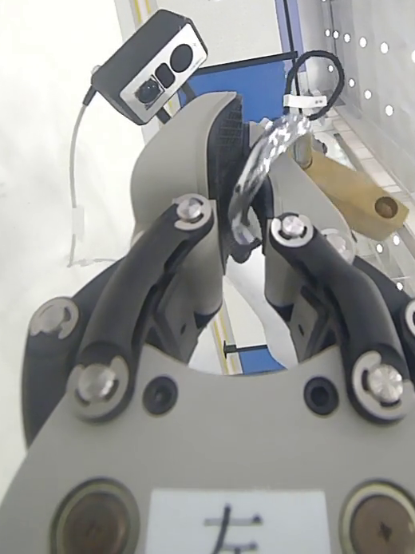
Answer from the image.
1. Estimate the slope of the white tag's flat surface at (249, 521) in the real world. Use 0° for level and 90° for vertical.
80 degrees
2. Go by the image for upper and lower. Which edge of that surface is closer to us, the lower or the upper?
Lower
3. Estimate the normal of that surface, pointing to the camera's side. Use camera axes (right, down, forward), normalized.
x=-0.01, y=-0.61, z=-0.79
